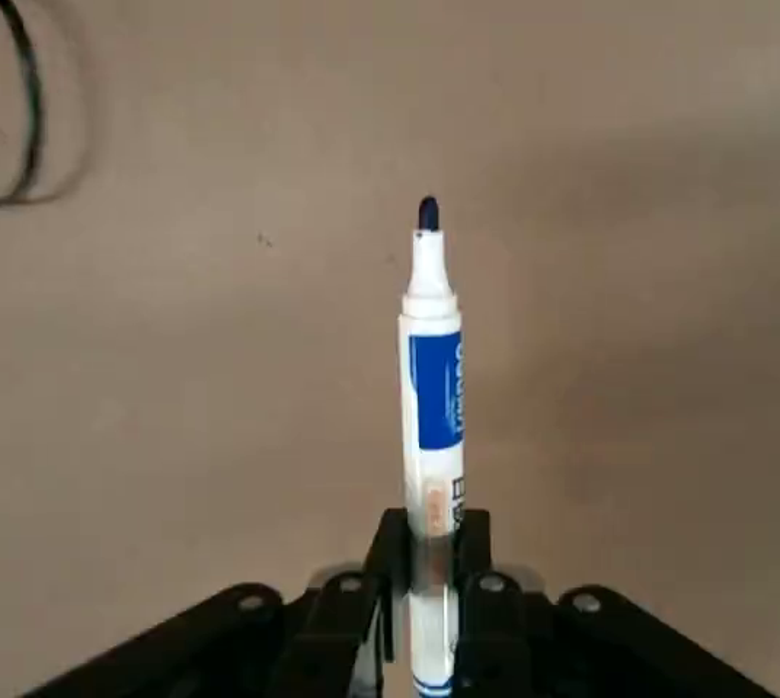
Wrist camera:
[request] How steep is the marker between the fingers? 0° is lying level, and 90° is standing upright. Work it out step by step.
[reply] Ends: upper (428, 197); lower (434, 697)
Axis, lower to upper (right, down, forward): x=-0.02, y=-0.98, z=-0.19
Up: x=-0.18, y=0.25, z=-0.95
Result: 3 degrees.
